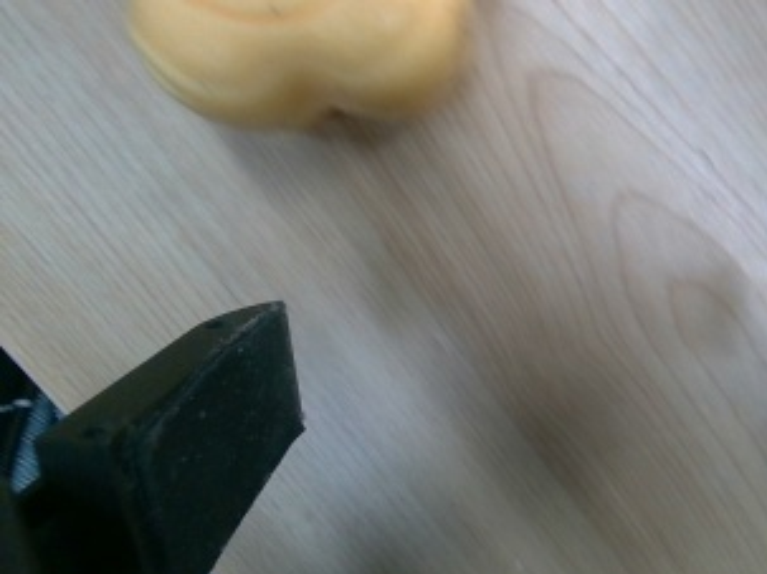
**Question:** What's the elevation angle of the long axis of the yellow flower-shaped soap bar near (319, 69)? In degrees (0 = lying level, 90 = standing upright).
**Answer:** 3 degrees

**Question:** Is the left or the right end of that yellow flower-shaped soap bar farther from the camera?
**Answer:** the left end

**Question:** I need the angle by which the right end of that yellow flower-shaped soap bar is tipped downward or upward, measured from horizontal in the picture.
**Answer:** upward by 1 degree

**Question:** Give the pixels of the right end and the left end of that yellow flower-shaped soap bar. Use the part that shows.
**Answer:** (469, 67) and (141, 71)

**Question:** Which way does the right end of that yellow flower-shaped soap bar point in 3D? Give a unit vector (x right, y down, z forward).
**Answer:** x=0.98, y=-0.03, z=-0.21

